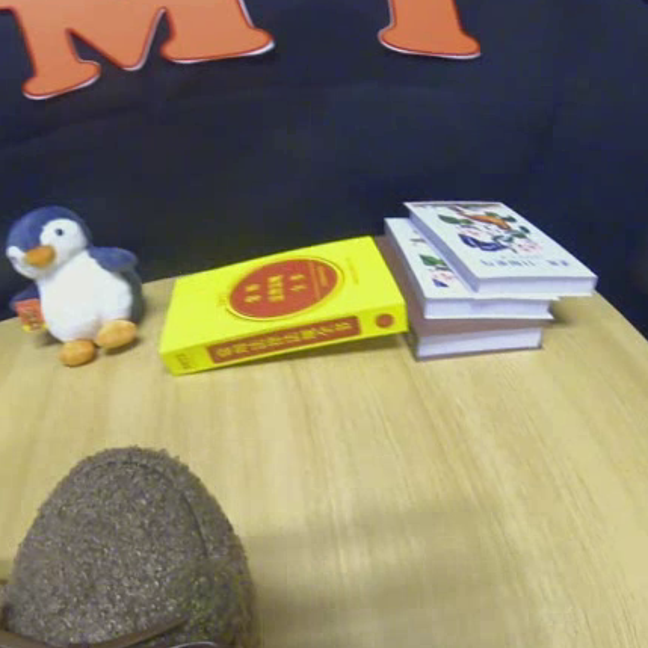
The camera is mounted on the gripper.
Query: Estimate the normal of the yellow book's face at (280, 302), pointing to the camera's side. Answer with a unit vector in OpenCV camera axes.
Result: [-0.19, -0.78, -0.59]
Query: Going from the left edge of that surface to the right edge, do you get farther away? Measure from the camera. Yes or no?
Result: no
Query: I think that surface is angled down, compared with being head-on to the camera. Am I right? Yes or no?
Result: no
